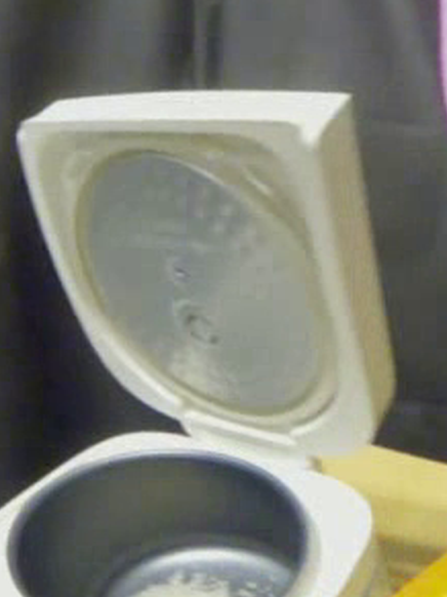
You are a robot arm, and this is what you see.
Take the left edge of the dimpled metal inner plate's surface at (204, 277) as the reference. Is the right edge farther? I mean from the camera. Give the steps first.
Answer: Normal (right, down, forward): (-0.64, 0.50, -0.58)
Result: no
